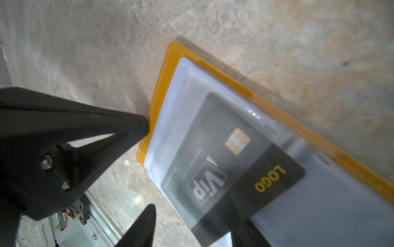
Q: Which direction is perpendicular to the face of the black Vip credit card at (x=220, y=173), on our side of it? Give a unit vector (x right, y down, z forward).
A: [-0.53, 0.19, -0.83]
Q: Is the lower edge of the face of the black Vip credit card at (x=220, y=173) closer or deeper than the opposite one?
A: Deeper.
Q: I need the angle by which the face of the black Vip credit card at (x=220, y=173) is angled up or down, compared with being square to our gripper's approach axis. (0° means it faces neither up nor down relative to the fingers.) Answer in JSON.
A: {"direction": "up", "degrees": 11}
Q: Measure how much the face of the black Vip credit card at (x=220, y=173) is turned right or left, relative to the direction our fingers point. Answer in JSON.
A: {"direction": "left", "degrees": 34}
